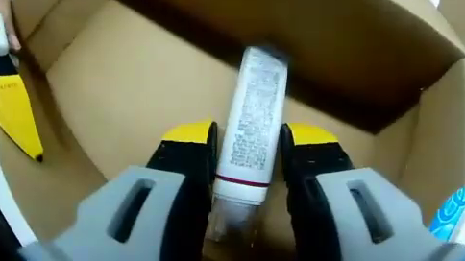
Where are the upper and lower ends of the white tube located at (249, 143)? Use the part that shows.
(268, 48) and (227, 234)

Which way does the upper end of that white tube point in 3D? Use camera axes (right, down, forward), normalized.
(0.23, -0.96, 0.13)

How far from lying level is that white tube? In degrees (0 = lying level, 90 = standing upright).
1 degree

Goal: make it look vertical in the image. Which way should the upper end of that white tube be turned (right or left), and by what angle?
turn it 12 degrees left

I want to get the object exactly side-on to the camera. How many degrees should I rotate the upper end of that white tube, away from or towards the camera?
turn it 6 degrees towards the camera

